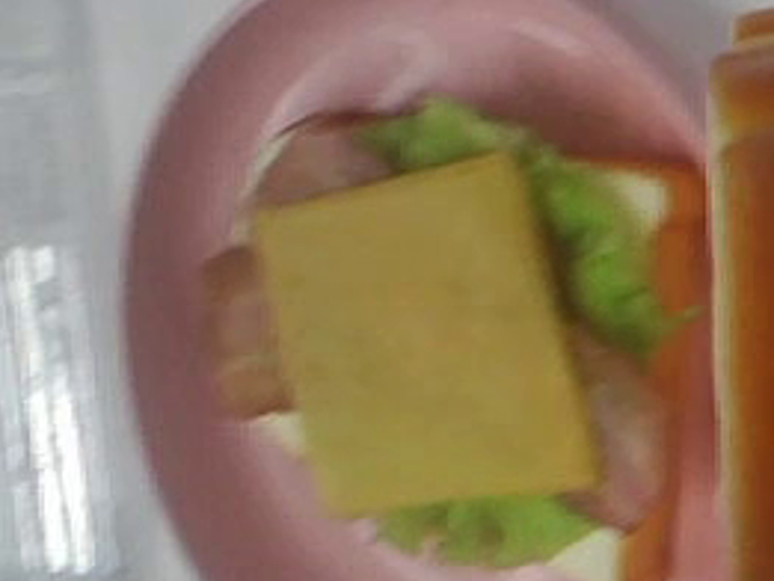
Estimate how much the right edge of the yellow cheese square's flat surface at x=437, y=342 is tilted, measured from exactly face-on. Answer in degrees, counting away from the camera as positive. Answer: -43
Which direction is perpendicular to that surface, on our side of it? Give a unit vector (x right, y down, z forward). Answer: (-0.70, 0.14, -0.71)
